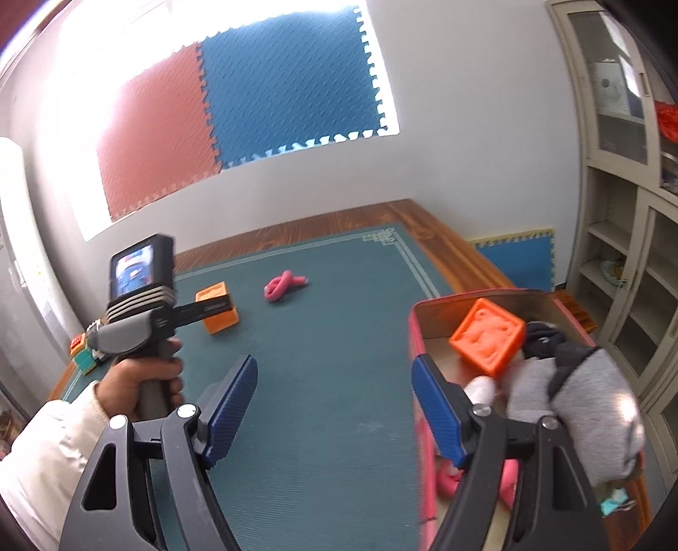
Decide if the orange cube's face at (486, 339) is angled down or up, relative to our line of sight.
Up
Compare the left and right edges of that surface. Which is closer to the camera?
Right
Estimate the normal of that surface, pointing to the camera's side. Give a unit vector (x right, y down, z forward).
x=-0.62, y=-0.52, z=-0.59
